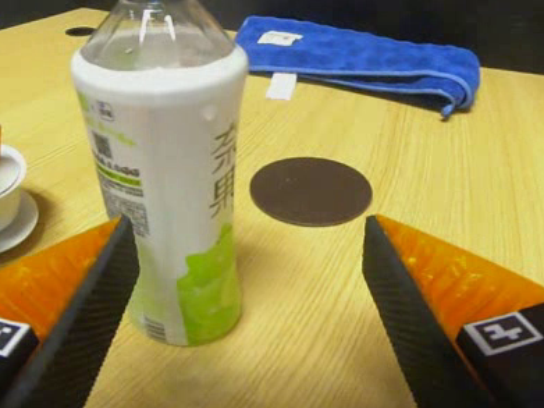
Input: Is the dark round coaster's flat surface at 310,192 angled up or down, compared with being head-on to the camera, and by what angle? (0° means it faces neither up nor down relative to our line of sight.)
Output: up by 49°
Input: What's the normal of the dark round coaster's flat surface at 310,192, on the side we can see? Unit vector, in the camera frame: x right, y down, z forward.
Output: x=0.01, y=-0.73, z=-0.68
